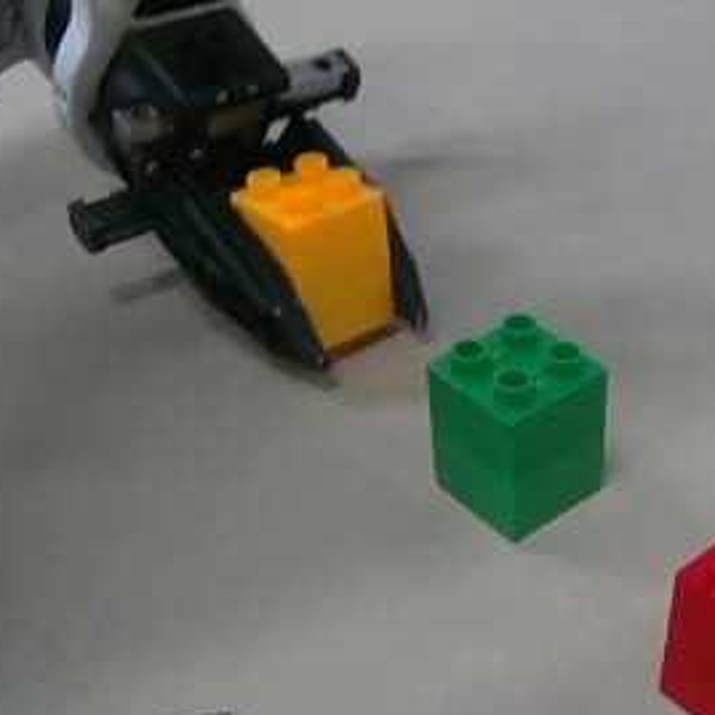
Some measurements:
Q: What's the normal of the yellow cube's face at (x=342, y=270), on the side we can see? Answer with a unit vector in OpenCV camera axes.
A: [0.48, 0.45, -0.75]
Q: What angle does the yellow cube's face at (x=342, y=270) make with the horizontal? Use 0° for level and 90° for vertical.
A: 90 degrees
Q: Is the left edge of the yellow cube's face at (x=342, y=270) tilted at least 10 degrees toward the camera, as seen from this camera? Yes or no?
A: yes
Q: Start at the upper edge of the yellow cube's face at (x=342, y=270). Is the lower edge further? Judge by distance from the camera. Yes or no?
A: yes
